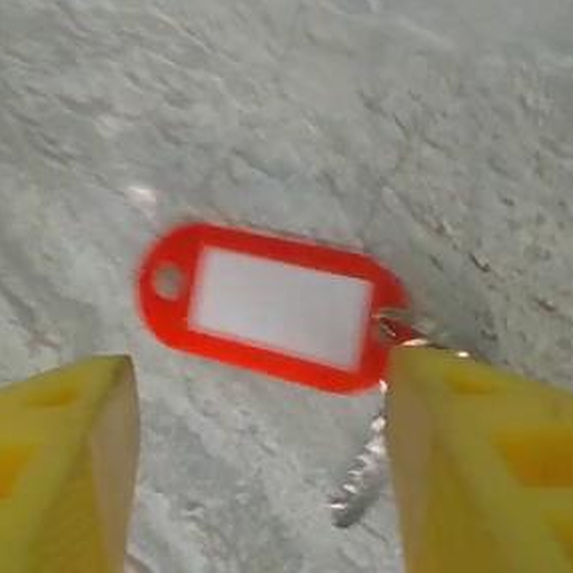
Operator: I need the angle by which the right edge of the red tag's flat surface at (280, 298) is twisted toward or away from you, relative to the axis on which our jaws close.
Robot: 25° toward
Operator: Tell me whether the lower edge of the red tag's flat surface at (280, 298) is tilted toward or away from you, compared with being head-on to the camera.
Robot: away
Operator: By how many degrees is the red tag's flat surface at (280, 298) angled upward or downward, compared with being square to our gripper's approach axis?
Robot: 23° up
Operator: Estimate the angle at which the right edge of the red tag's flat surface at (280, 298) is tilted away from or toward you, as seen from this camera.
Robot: 25° toward
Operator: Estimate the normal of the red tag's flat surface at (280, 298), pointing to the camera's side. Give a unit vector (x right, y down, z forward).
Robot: x=-0.40, y=0.25, z=-0.88
